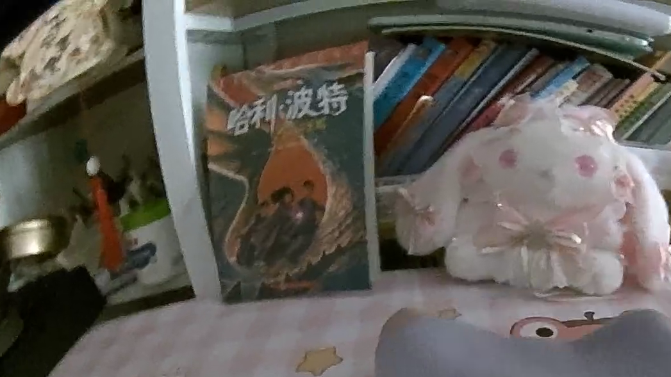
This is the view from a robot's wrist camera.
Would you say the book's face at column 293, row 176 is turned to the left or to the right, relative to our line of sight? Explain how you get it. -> Normal (right, down, forward): (-0.38, 0.03, -0.92)
Result: left
